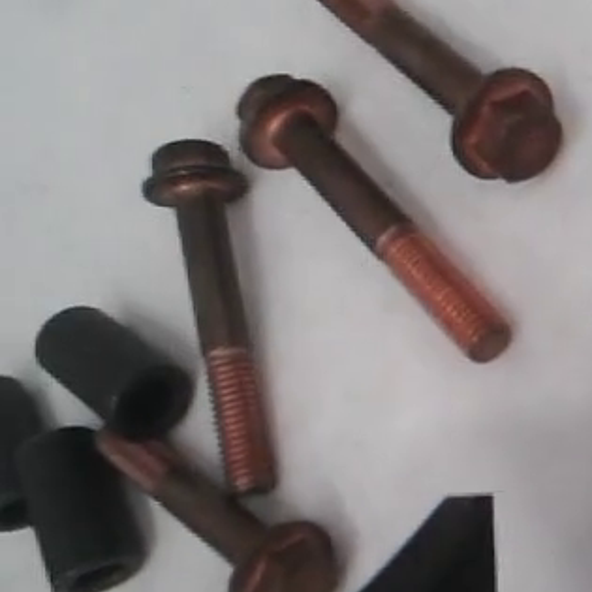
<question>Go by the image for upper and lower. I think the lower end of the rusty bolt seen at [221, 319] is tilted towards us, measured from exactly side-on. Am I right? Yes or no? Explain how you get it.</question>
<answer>Ends: lower [254, 494]; upper [186, 140]
Axis, upper to lower (right, down, forward): x=0.18, y=0.94, z=-0.28
Result: Yes</answer>
